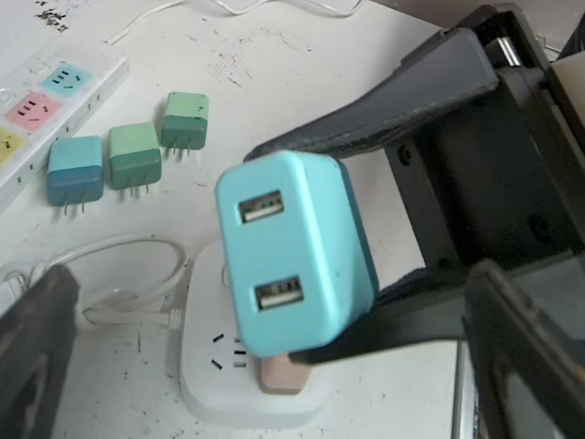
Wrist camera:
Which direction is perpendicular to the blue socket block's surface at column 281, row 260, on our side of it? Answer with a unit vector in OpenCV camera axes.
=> [-0.23, 0.15, -0.96]
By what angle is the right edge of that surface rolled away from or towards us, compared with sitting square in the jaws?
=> Towards us by 17 degrees
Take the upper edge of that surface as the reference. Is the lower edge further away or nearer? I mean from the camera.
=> Further away
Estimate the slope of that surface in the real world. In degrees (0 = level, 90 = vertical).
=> 47 degrees
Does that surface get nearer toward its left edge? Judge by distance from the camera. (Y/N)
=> N
